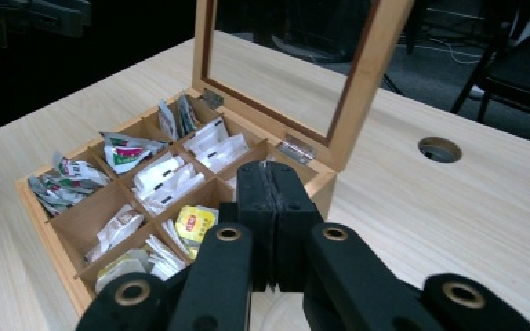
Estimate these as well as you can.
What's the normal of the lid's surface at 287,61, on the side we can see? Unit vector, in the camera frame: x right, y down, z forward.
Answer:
x=-0.65, y=0.30, z=-0.70
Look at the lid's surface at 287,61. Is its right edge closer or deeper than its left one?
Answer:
closer
